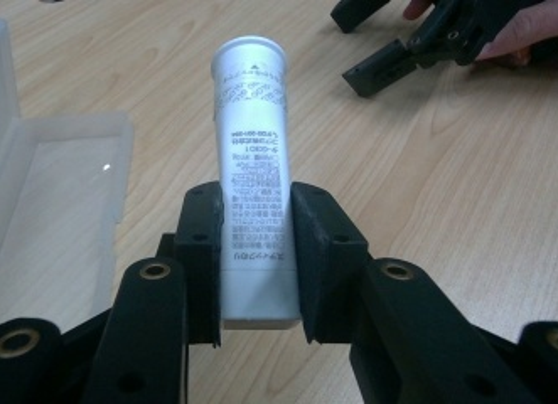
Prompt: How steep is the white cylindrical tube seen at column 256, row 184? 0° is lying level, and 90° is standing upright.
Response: 15°

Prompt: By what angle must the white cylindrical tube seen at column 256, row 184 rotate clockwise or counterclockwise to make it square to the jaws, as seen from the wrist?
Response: Turn it CW by 2°

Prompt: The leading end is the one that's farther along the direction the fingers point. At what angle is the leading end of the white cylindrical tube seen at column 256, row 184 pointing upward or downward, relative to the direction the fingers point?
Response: Up by 52°

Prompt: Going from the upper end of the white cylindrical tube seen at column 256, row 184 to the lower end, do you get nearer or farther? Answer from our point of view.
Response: Nearer

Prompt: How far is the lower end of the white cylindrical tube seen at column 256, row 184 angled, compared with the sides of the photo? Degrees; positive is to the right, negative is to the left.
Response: 4

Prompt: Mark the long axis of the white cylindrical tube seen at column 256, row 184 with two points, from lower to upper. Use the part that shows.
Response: column 265, row 327 and column 246, row 37

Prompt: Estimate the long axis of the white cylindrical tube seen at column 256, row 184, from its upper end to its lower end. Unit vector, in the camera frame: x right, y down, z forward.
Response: x=0.08, y=0.94, z=-0.34

